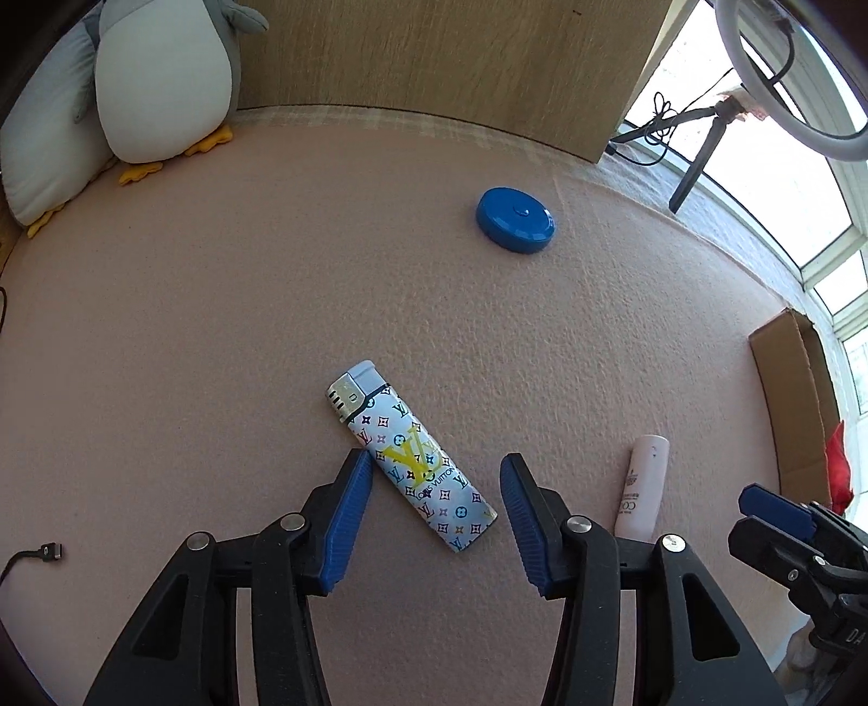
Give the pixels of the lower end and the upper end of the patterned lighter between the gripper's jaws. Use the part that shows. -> (478, 537) and (345, 372)
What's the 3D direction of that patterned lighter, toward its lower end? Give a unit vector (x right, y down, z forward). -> (0.62, 0.76, -0.18)
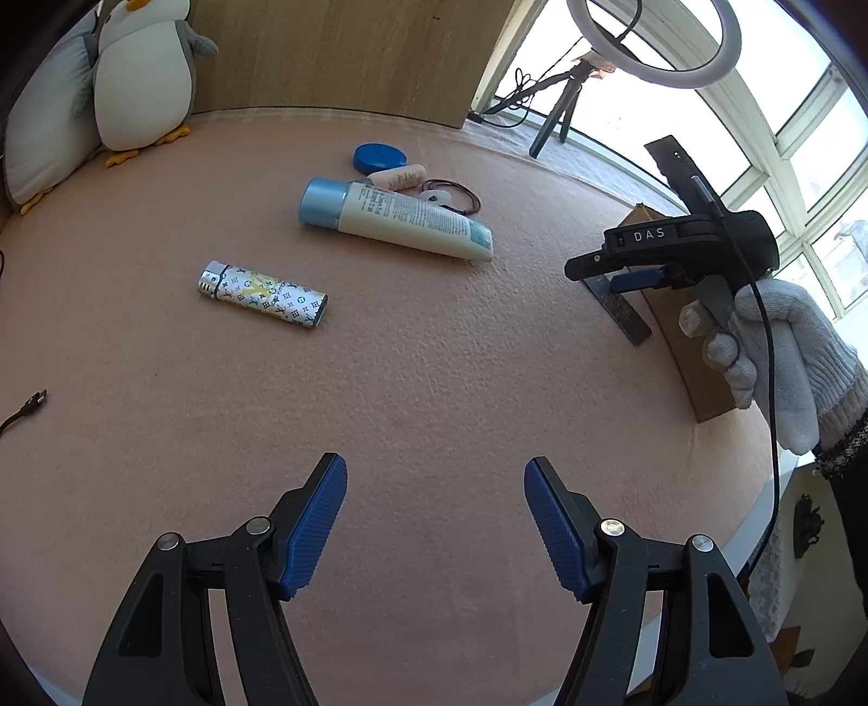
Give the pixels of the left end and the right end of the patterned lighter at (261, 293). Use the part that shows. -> (201, 273) and (322, 314)
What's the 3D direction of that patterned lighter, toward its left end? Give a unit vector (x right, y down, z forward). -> (-0.93, -0.33, -0.17)
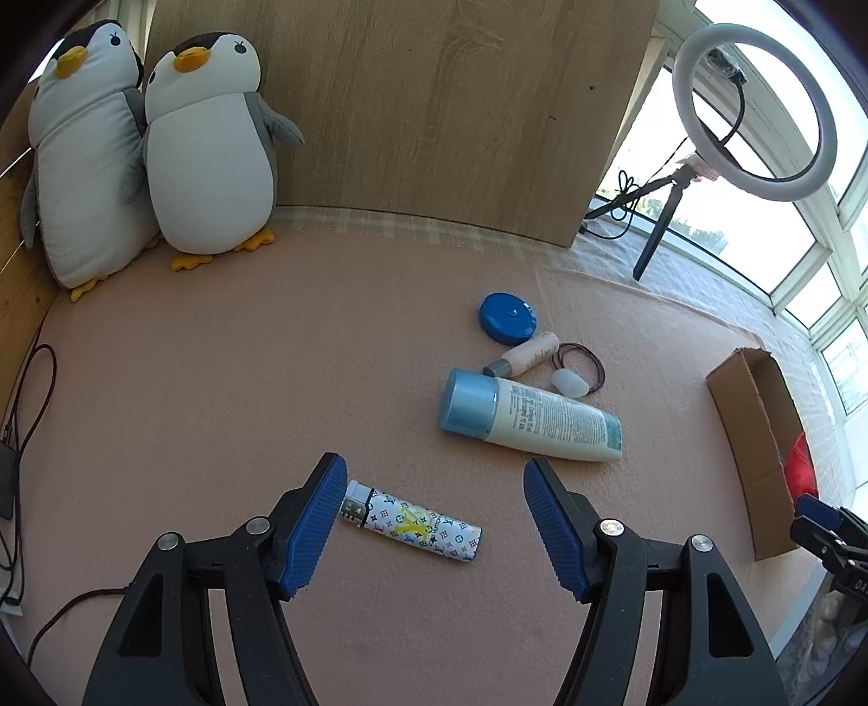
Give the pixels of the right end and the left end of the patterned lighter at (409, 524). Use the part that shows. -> (477, 546) and (343, 497)
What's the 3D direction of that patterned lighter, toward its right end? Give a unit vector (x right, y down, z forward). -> (0.93, 0.37, -0.03)
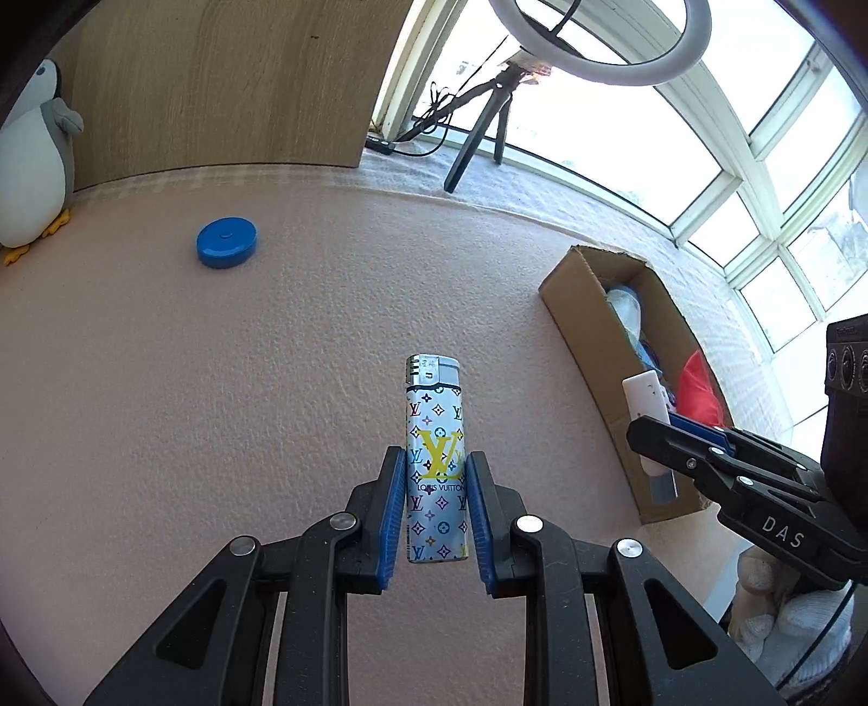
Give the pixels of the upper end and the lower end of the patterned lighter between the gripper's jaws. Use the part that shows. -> (435, 354) and (435, 562)
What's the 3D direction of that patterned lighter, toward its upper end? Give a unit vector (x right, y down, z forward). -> (0.00, -0.84, 0.55)
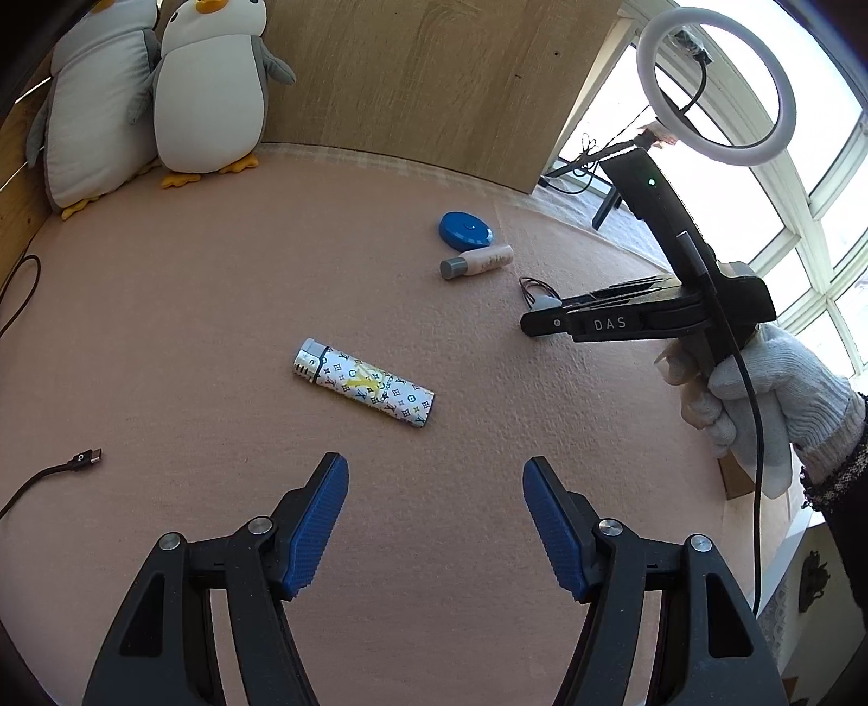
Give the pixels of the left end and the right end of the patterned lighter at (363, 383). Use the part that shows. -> (298, 352) and (429, 413)
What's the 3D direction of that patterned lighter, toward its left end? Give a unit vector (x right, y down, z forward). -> (-0.90, -0.42, -0.08)
